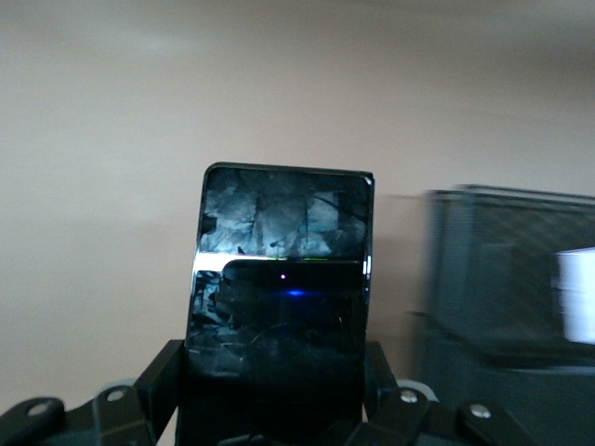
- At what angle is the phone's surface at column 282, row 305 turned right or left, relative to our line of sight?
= 3° left.
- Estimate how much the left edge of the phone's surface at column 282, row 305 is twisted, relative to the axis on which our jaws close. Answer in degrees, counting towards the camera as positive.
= -1
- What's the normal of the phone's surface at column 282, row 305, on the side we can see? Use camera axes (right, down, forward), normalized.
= (-0.01, -0.13, -0.99)
